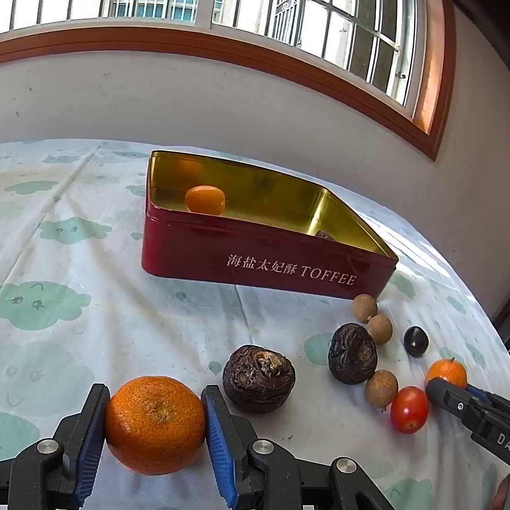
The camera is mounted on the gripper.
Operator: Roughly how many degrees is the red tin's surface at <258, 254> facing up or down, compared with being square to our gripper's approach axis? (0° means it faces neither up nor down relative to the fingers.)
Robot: Down by 29 deg
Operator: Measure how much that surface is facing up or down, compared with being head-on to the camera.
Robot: Down by 33 deg
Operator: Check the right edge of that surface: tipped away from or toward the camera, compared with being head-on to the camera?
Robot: Away from the camera
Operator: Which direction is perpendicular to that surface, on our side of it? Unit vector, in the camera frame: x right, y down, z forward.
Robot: (0.27, 0.53, -0.80)
